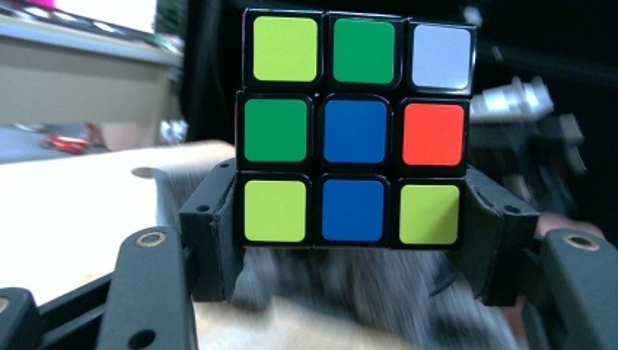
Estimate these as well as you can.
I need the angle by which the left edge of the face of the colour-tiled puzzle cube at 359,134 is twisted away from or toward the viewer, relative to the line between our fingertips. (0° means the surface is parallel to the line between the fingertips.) toward the viewer by 1 degree
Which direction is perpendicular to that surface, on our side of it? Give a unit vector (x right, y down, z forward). [0.01, 0.10, -0.99]
